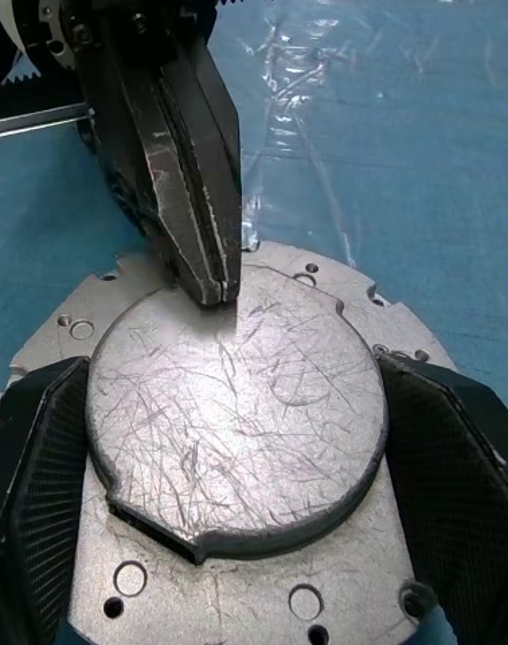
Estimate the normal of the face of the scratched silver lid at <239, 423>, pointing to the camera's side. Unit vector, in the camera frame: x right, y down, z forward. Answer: x=0.08, y=-0.63, z=-0.77
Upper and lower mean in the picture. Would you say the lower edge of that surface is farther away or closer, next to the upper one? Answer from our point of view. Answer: Closer.
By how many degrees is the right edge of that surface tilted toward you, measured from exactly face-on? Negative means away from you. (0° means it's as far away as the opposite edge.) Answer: -5
